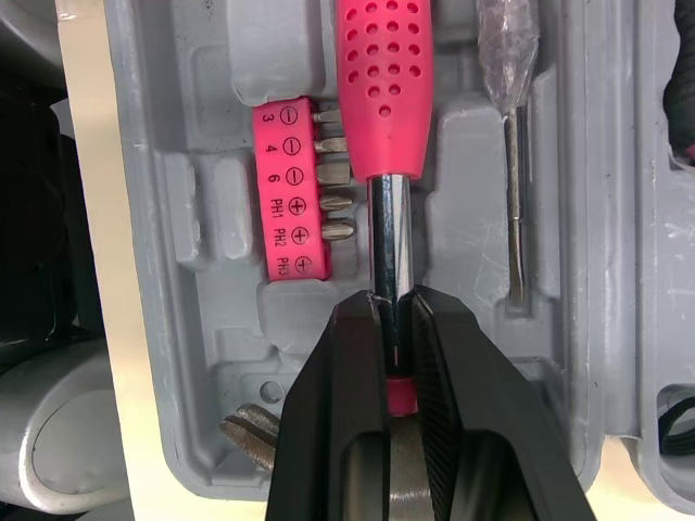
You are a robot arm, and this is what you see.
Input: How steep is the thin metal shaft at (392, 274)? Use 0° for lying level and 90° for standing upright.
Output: 4°
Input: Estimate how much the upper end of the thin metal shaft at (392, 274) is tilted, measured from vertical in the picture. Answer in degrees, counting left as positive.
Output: 3
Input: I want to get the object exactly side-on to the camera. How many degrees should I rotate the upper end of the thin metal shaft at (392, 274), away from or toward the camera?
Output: turn it 3° away from the camera
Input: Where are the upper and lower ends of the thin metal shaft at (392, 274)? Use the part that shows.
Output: (386, 174) and (398, 375)
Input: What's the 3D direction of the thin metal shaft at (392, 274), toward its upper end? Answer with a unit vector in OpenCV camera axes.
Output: (-0.06, -1.00, 0.00)
